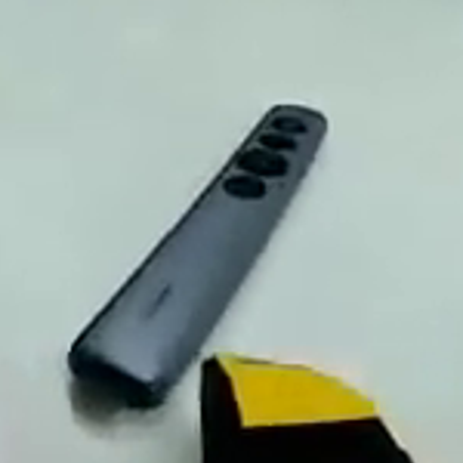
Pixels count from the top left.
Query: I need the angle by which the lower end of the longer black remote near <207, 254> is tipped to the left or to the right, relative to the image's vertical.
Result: to the left by 37 degrees
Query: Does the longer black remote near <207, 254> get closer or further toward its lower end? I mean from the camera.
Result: closer
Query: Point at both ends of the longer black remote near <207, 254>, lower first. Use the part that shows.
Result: <94, 394> and <310, 107>
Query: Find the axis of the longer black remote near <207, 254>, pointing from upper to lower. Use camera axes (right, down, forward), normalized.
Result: (-0.37, 0.52, -0.77)
